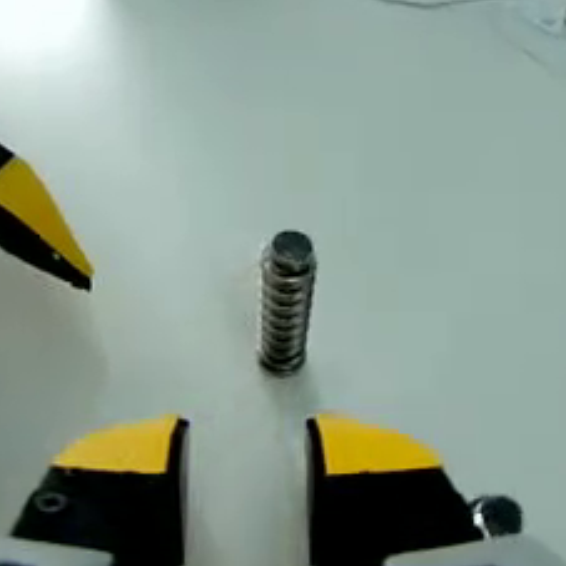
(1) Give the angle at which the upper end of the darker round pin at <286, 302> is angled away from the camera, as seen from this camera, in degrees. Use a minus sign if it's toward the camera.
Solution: -54
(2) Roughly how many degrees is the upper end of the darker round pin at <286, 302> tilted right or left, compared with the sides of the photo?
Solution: 5° right
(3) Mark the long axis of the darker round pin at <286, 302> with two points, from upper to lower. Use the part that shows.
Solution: <291, 230> and <280, 375>
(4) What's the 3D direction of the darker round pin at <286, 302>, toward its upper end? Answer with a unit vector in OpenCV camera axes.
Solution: (0.04, -0.64, -0.77)
